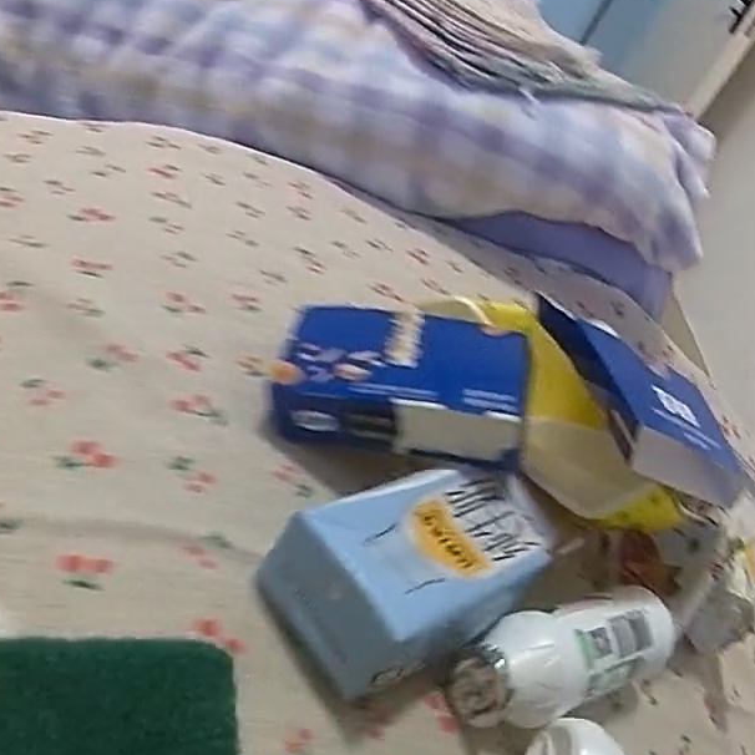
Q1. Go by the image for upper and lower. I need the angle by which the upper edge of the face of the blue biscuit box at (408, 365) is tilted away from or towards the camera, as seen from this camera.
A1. Away from the camera by 54°.

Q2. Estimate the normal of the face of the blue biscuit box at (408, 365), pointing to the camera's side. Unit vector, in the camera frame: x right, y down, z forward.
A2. x=-0.03, y=-0.80, z=-0.60

